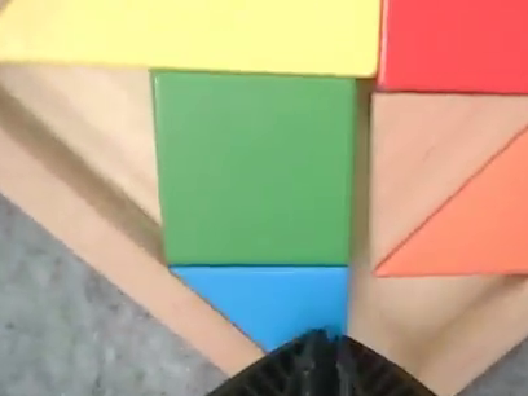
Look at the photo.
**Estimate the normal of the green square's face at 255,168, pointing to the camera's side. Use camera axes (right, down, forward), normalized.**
[-0.08, 0.27, -0.96]

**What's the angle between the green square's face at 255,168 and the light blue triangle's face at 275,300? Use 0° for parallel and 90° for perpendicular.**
2°

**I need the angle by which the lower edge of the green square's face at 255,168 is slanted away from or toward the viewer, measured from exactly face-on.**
away from the viewer by 13°

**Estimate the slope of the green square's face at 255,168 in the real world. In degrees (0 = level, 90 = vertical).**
3°

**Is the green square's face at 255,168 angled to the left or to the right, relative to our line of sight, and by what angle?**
to the left by 6°

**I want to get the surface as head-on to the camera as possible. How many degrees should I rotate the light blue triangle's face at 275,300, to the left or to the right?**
turn it to the right by 3°

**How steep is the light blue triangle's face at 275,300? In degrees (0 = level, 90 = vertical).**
4°

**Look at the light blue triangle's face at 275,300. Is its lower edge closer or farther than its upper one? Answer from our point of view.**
farther

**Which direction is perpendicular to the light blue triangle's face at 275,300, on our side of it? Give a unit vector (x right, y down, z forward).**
[-0.06, 0.29, -0.96]

